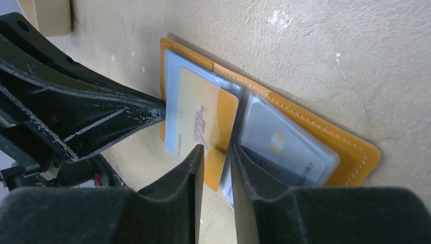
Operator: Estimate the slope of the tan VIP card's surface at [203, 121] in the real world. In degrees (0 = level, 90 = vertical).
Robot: 1°
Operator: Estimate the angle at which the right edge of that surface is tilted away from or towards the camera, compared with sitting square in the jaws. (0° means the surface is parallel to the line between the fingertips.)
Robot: towards by 43°
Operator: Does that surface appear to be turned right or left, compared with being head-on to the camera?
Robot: left
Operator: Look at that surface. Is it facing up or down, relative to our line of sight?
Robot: down
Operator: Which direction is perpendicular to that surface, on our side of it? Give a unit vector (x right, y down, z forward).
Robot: [-0.70, 0.28, -0.66]
